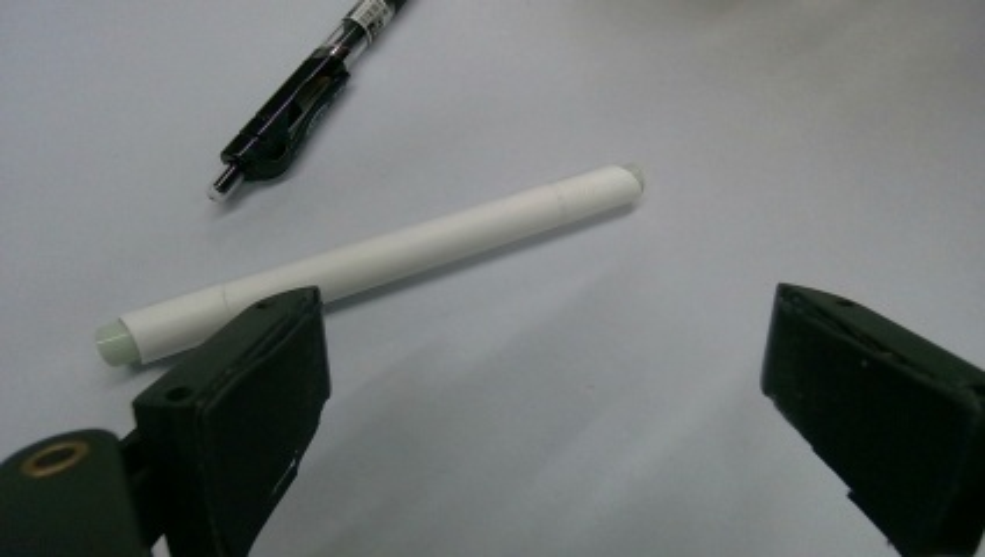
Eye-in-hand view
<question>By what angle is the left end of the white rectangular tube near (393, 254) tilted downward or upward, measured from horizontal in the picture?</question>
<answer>17° downward</answer>
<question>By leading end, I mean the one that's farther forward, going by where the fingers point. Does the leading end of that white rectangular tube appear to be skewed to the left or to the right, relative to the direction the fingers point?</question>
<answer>to the right</answer>
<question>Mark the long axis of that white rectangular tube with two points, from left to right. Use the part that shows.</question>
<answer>(96, 343) and (643, 180)</answer>
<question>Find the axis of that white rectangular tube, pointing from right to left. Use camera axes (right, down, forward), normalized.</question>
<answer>x=-0.92, y=0.30, z=-0.25</answer>
